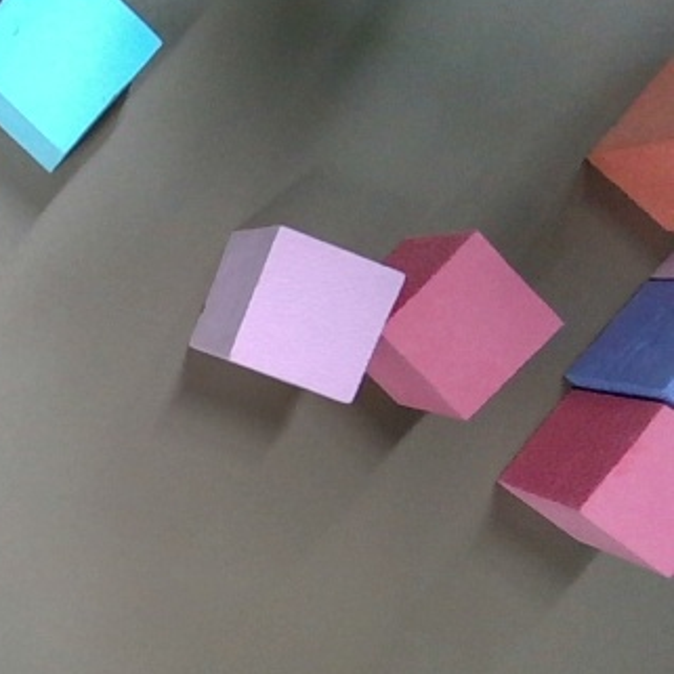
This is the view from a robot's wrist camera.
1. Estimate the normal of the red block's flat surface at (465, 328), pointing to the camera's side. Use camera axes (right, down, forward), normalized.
[0.42, 0.07, -0.90]
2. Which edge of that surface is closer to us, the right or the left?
Left.
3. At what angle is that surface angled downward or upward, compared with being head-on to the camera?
5° down.
